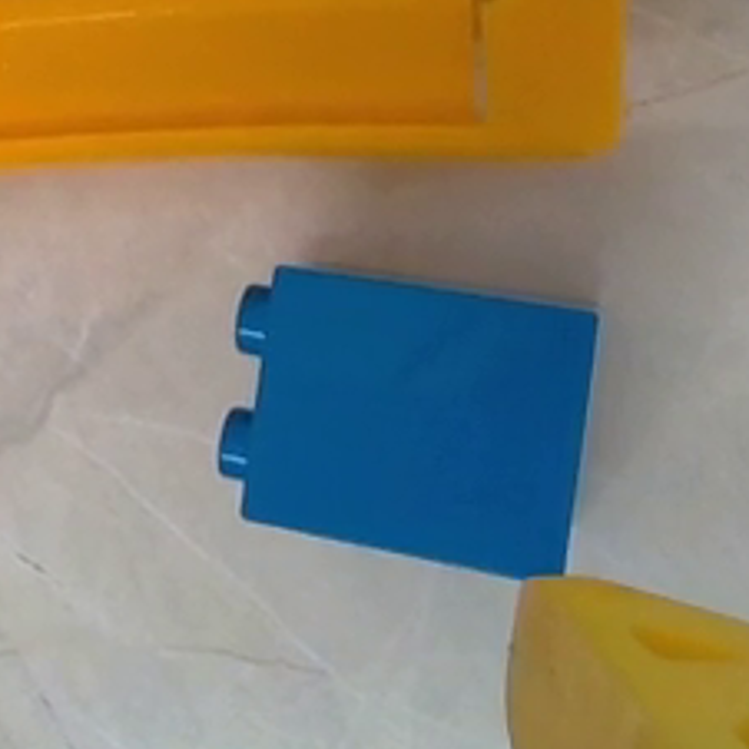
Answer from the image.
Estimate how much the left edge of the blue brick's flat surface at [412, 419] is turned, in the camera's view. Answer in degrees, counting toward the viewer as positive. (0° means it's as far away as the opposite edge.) -7
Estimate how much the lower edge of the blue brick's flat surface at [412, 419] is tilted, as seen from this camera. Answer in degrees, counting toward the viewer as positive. -7
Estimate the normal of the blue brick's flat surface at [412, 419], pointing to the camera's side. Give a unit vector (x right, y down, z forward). x=-0.15, y=0.09, z=-0.98
